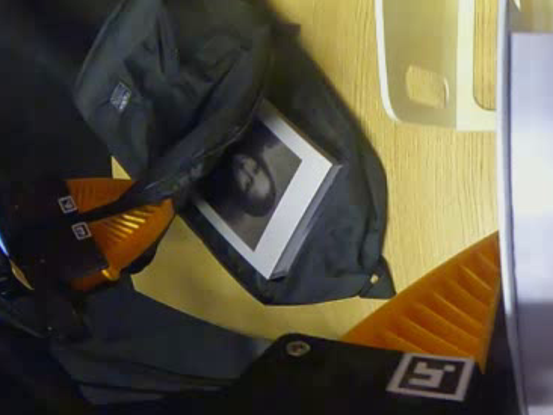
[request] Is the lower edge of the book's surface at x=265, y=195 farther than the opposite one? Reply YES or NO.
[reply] YES
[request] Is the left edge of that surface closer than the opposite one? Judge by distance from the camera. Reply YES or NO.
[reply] NO
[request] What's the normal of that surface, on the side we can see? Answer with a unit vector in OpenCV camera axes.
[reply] x=-0.67, y=0.15, z=-0.73
